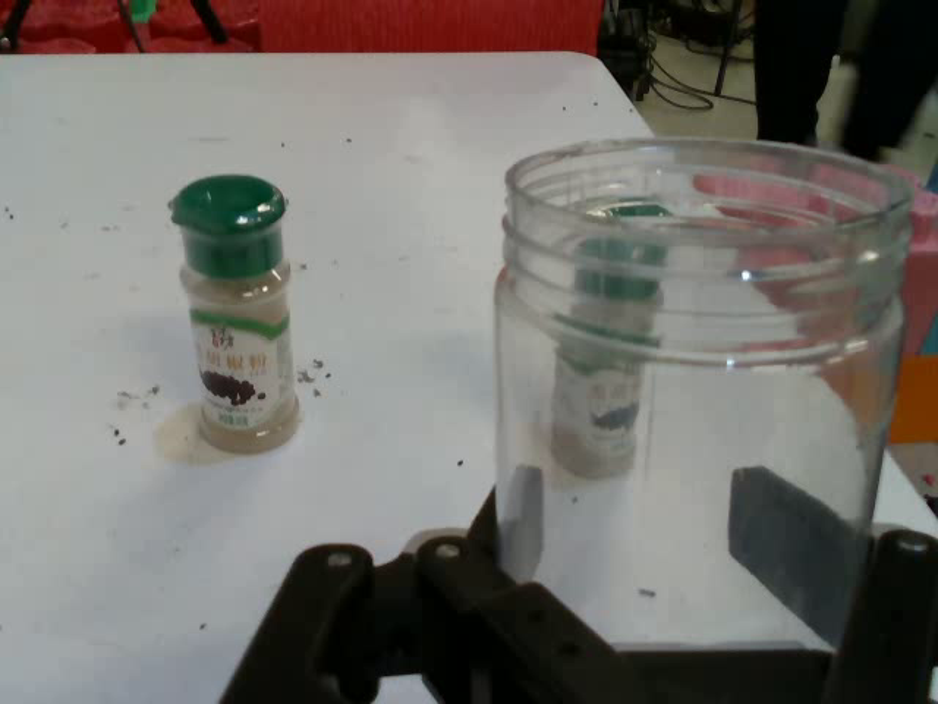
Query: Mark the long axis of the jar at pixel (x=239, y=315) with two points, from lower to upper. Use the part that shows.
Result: (x=257, y=451) and (x=220, y=176)
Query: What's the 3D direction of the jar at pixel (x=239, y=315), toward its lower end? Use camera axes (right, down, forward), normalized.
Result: [-0.04, 0.81, 0.59]
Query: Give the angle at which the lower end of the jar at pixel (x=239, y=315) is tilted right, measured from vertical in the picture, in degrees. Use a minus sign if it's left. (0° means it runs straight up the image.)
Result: 8
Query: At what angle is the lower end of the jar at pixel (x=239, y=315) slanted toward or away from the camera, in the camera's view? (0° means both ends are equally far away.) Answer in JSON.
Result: {"direction": "away", "degrees": 34}
